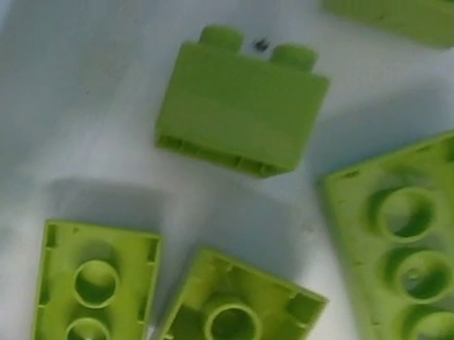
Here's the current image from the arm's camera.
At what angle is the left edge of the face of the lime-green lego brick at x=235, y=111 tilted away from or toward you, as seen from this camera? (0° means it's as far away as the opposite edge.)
7 degrees toward.
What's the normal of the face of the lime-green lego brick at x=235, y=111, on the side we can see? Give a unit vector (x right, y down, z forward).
(0.12, -0.05, -0.99)
